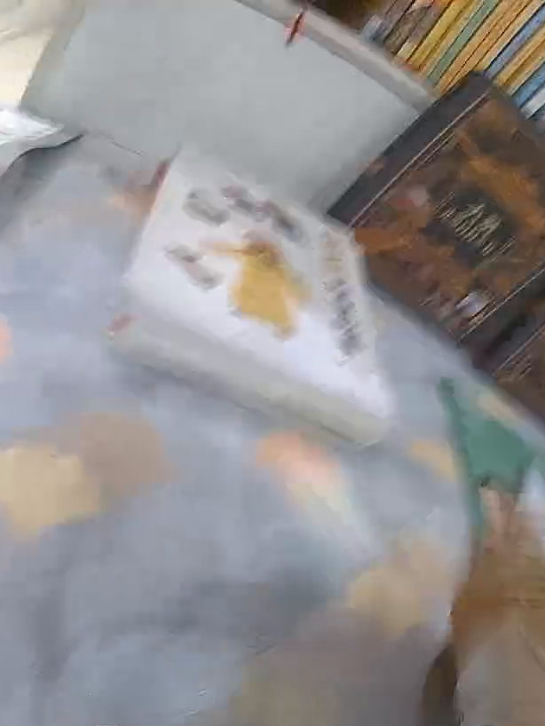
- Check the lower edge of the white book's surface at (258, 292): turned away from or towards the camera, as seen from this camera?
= Towards.
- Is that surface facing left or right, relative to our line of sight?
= Right.
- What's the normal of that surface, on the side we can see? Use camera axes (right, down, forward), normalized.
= [0.57, -0.62, -0.54]
